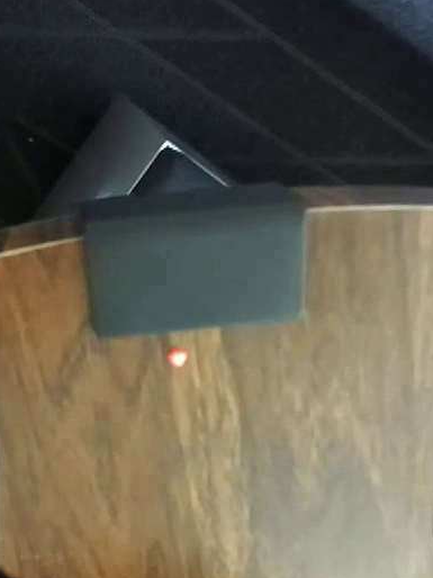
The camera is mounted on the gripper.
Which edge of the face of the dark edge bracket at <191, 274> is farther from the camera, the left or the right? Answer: right
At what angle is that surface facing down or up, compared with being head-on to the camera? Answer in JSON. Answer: {"direction": "down", "degrees": 17}
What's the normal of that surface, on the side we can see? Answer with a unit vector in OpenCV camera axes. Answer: (0.19, 0.30, -0.94)
